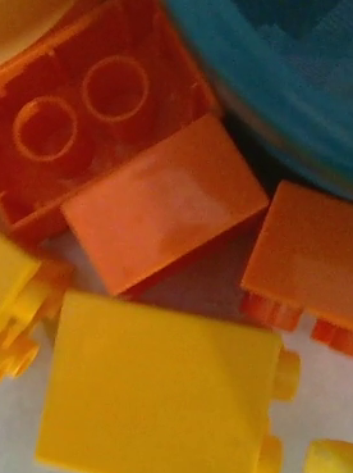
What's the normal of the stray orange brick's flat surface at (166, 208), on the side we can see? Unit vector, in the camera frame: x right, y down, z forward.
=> (-0.05, -0.10, -0.99)
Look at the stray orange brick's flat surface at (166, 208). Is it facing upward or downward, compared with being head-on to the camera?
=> upward
